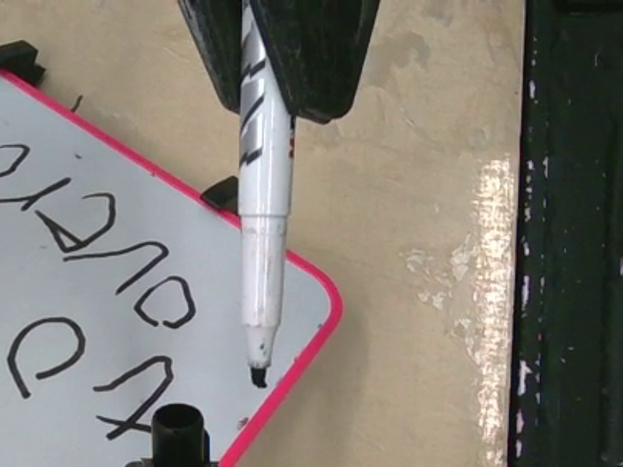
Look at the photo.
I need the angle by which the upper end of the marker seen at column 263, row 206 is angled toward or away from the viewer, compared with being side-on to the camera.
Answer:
Toward by 2 deg
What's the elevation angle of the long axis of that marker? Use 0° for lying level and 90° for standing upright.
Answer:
23 deg
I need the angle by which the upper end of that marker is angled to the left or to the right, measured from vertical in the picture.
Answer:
0 deg
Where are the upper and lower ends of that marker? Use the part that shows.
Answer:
column 263, row 0 and column 263, row 387
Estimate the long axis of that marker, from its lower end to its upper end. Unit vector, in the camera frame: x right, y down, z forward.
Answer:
[0.01, -1.00, -0.07]
